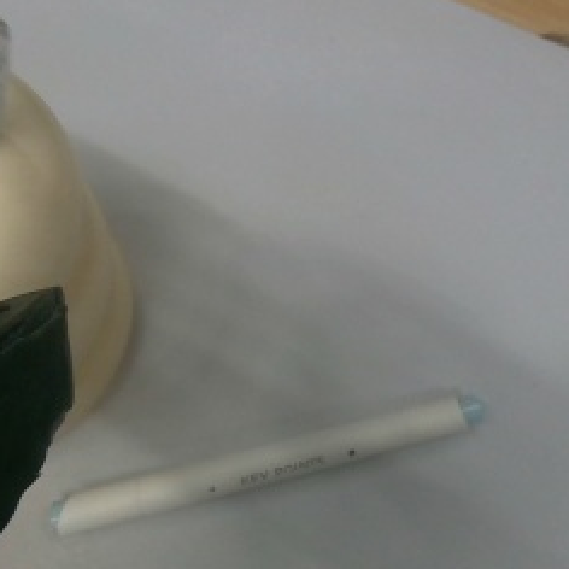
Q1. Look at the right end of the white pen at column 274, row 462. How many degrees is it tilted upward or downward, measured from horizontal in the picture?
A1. 15 degrees up

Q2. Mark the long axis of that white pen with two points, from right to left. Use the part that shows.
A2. column 483, row 407 and column 51, row 520

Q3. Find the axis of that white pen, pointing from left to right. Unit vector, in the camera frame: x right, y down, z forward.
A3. [0.97, -0.21, 0.16]

